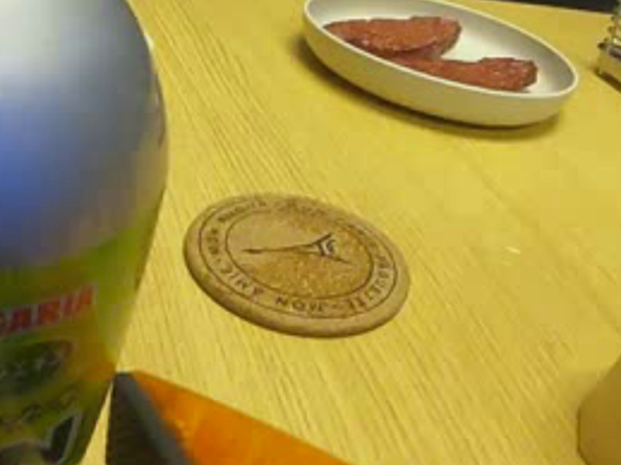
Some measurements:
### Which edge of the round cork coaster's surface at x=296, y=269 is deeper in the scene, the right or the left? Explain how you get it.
Normal (right, down, forward): x=0.27, y=-0.79, z=-0.55
Result: the right edge

